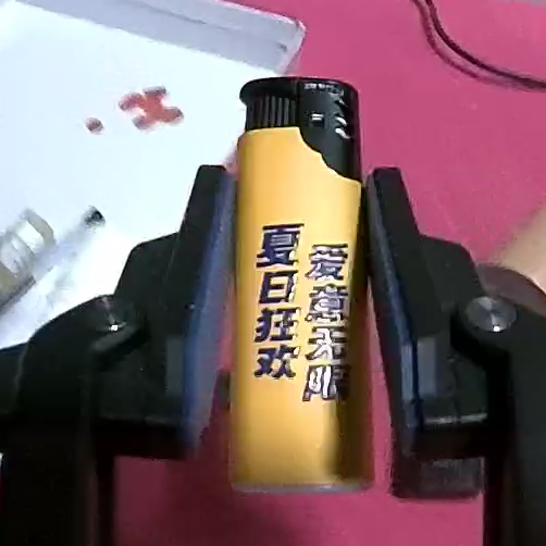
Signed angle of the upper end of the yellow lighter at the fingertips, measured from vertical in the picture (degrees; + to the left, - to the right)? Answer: -1
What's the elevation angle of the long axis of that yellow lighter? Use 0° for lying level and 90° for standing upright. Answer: 20°
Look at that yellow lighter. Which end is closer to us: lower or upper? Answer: the lower end
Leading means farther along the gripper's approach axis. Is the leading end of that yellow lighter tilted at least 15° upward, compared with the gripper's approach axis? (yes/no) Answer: yes
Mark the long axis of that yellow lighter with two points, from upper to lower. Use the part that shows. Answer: (x=303, y=77) and (x=298, y=491)
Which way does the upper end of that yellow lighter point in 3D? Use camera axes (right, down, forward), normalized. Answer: x=0.03, y=-0.97, z=0.23
